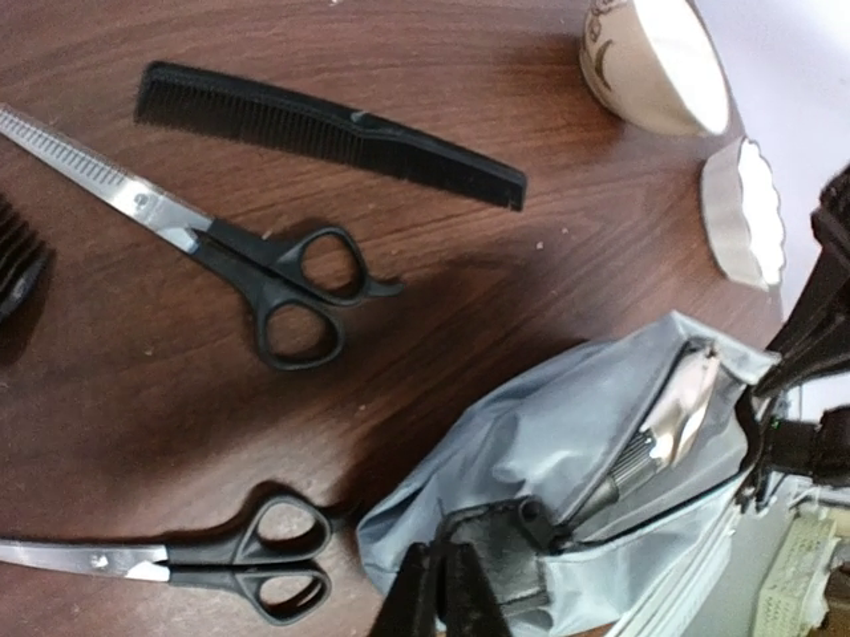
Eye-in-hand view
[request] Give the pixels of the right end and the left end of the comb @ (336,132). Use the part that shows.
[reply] (525,197) and (139,87)
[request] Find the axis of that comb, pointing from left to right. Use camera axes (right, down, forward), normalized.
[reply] (0.85, 0.12, 0.51)
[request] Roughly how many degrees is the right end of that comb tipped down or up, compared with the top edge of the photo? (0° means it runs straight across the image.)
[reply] 16 degrees down
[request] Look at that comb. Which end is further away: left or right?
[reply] right
